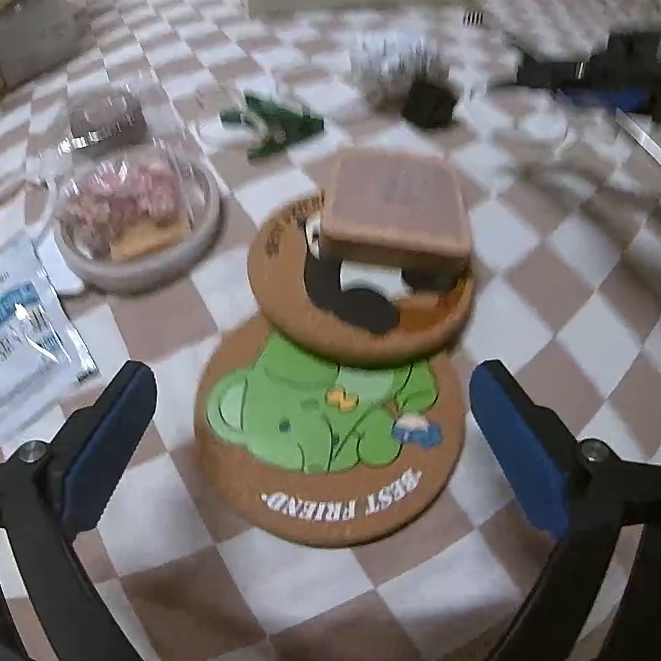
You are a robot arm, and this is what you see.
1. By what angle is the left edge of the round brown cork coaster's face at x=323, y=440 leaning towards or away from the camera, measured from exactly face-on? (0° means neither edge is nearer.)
away from the camera by 1°
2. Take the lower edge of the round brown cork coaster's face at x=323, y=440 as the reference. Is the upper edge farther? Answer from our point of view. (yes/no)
yes
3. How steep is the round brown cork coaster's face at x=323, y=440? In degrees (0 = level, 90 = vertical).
2°
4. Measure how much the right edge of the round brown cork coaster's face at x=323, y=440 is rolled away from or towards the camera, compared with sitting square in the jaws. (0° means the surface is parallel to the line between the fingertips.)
towards the camera by 3°
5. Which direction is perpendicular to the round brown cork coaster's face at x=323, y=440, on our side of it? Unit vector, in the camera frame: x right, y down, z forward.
(0.00, -0.47, -0.88)
